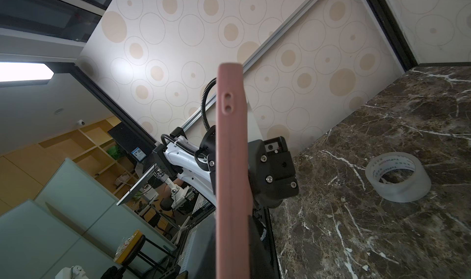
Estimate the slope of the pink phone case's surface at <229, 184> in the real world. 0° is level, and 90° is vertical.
70 degrees.
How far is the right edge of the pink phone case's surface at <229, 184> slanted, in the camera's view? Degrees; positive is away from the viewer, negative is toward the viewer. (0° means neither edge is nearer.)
0
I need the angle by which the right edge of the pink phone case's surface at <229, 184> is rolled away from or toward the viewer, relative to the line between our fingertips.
2 degrees away from the viewer.
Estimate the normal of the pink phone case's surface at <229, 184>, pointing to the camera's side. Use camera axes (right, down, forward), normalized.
x=0.03, y=-0.16, z=-0.99
